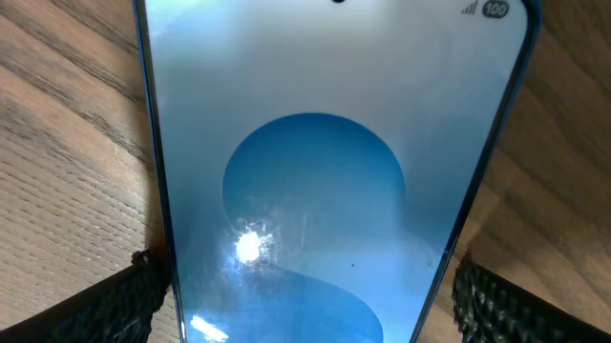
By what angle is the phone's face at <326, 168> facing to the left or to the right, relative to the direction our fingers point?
1° left.
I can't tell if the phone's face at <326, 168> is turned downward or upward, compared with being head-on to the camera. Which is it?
Down.
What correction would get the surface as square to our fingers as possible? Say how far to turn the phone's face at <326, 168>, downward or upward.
Turn it 1° up.
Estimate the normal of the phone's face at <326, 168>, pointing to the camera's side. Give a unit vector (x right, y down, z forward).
[-0.03, 0.45, -0.89]
